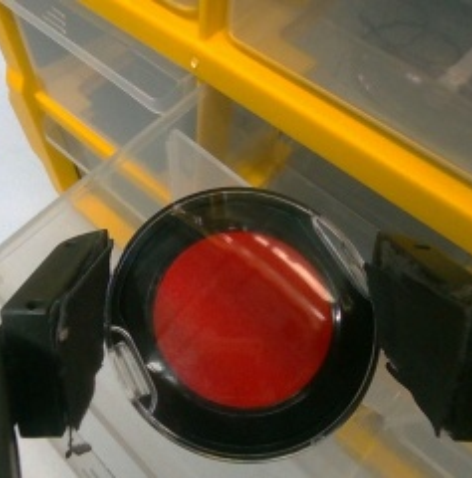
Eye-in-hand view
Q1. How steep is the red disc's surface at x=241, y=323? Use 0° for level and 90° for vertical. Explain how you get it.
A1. Normal (right, down, forward): x=0.09, y=-0.38, z=-0.92
Up: x=0.10, y=-0.47, z=-0.88
Result: 6°.

